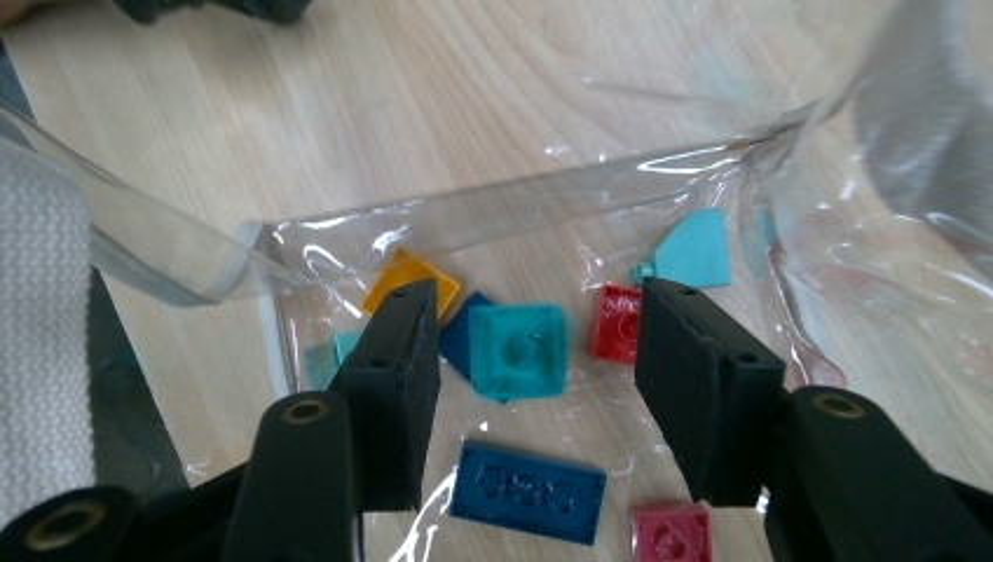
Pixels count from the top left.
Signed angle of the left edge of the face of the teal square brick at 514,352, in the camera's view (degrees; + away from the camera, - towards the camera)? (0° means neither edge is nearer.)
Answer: -2
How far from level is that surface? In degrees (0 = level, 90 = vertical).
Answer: 3 degrees
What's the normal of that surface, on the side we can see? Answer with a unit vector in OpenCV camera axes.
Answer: x=0.01, y=-0.02, z=-1.00
